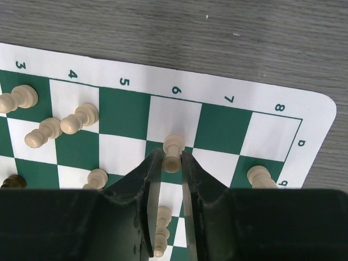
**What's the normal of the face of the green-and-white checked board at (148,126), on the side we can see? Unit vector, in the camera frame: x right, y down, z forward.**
[-0.05, 0.40, -0.92]

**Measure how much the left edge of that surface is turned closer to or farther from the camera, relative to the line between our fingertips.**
3° farther from the camera

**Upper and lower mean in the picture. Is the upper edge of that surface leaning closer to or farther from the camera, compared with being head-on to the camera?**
closer to the camera

